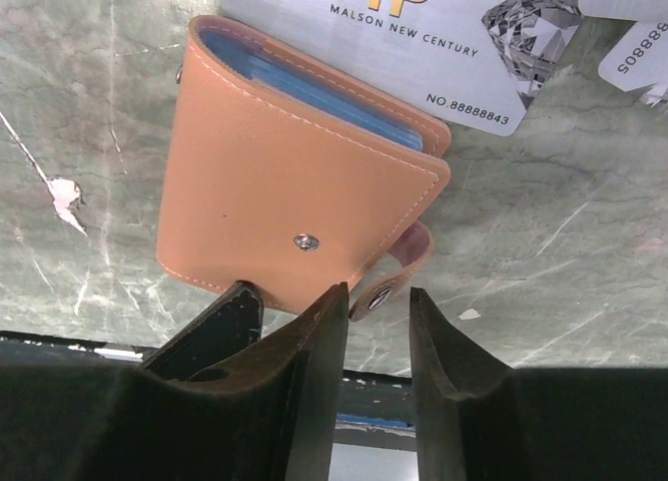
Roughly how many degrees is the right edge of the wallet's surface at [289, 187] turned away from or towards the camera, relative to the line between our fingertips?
Towards by 5 degrees

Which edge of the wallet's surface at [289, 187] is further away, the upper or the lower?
Lower

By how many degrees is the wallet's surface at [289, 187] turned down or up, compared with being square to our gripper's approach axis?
Down by 1 degree

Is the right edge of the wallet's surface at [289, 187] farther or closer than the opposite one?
Closer

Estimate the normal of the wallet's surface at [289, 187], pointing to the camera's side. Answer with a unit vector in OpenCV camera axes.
x=-0.17, y=0.77, z=-0.61

